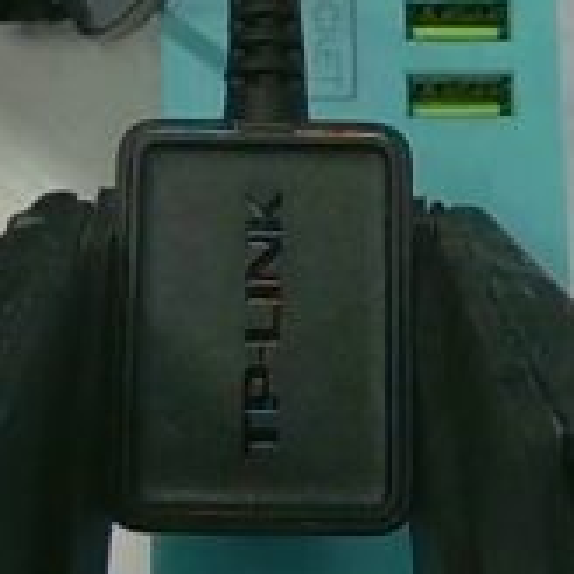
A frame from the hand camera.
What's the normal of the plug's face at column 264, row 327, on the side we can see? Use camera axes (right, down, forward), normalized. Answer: [0.00, -0.14, -0.99]
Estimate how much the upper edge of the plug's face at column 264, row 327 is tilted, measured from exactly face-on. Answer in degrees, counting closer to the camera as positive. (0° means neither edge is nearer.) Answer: -7
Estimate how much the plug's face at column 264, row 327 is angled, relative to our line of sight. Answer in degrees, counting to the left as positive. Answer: 1
